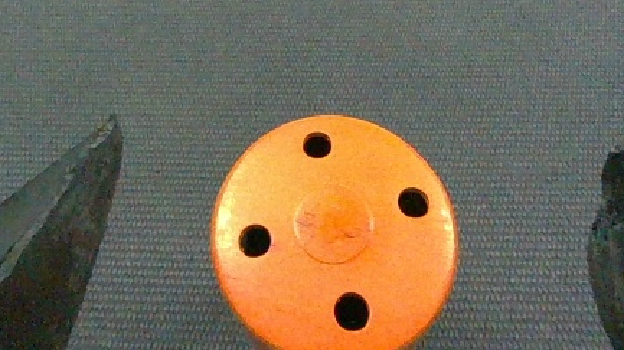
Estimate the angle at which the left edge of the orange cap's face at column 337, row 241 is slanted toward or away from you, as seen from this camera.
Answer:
3° toward.
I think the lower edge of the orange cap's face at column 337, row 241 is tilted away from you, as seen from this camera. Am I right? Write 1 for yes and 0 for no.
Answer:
0
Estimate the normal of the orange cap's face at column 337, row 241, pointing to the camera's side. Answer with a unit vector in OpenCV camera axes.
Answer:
[0.01, -0.44, -0.90]
